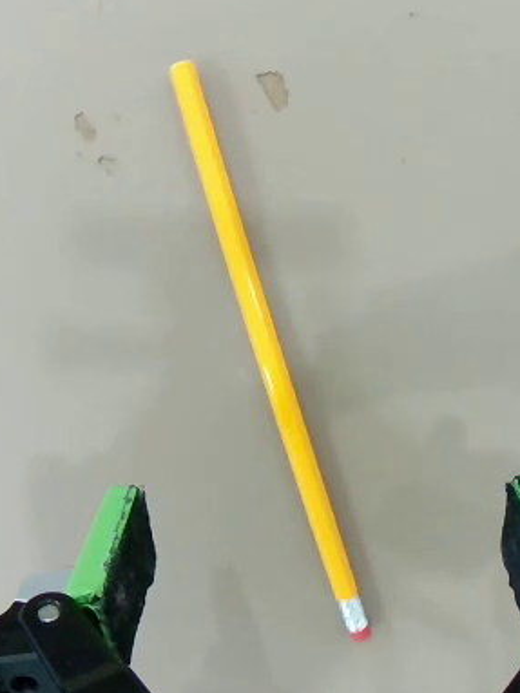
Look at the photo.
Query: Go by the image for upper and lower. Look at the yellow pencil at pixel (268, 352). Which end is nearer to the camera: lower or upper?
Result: the upper end
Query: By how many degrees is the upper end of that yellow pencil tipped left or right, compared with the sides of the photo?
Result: 18 deg left
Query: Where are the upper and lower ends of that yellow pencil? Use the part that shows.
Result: (180, 61) and (362, 640)
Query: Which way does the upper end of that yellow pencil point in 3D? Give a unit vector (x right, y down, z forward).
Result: (-0.30, -0.95, -0.11)
